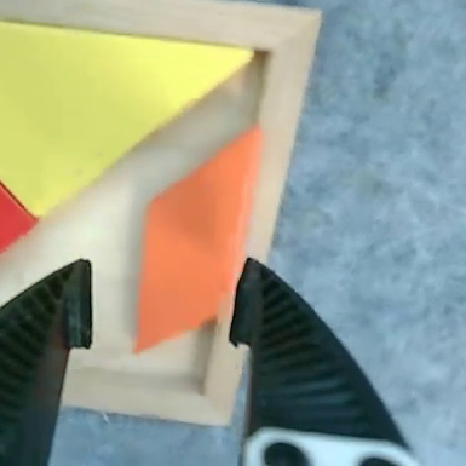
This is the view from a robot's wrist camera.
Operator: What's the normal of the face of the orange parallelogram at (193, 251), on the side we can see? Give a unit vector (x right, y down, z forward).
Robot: x=-0.14, y=0.39, z=-0.91
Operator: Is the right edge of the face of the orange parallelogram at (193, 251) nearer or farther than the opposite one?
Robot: nearer
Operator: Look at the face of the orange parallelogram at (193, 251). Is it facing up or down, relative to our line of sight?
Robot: down
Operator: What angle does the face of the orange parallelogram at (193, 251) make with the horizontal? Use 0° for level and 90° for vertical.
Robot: 14°
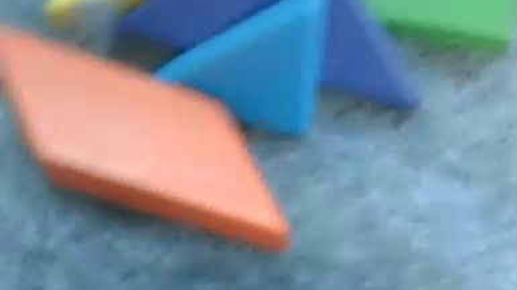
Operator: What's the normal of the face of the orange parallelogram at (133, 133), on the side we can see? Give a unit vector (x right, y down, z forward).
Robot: x=0.03, y=-0.52, z=-0.86
